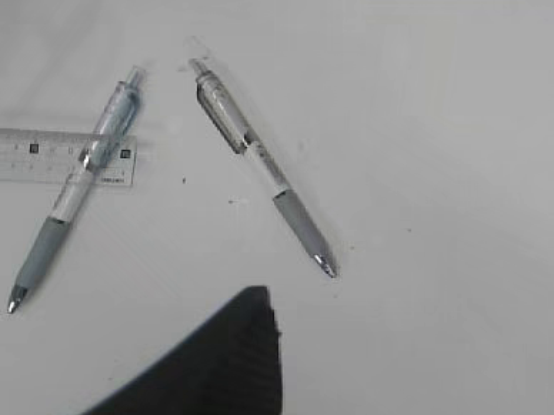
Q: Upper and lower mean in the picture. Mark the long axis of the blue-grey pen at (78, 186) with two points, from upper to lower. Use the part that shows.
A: (142, 70) and (9, 313)
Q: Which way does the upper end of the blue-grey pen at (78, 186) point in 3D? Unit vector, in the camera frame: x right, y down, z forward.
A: (0.40, -0.91, 0.08)
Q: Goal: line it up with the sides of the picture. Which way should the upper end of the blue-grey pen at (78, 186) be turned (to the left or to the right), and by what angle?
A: turn it to the left by 29 degrees
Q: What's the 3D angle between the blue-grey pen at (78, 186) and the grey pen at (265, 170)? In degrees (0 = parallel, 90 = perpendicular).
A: 58 degrees
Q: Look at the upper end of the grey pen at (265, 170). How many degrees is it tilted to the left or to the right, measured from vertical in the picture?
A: to the left by 35 degrees
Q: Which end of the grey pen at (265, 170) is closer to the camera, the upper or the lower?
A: the lower end
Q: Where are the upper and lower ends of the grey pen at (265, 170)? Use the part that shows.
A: (188, 60) and (338, 274)
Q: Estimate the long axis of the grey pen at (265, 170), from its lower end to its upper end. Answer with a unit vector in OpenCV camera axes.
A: (-0.55, -0.81, 0.20)
